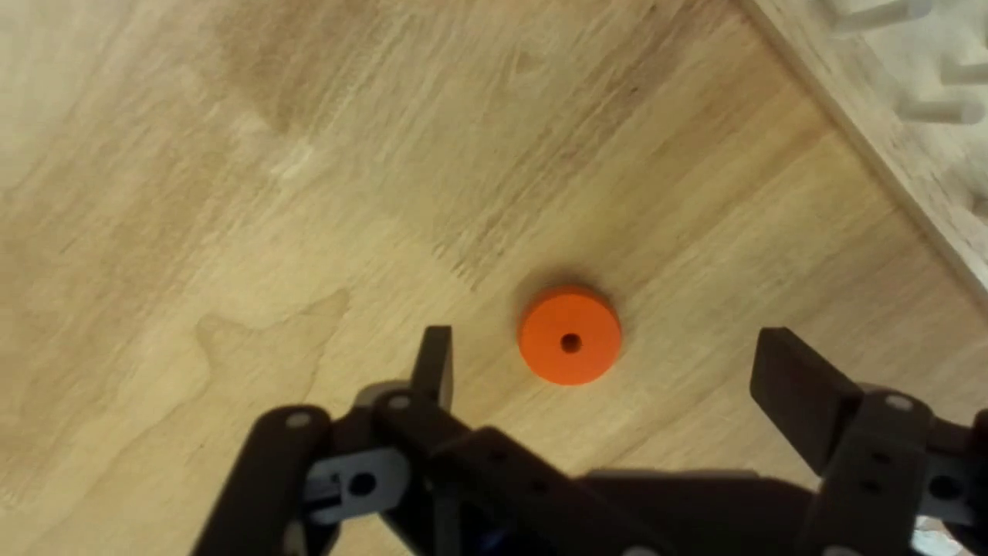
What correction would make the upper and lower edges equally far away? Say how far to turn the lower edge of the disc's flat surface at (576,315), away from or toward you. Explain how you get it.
Normal (right, down, forward): [-0.09, 0.30, -0.95]
Result: turn it toward me by 21°

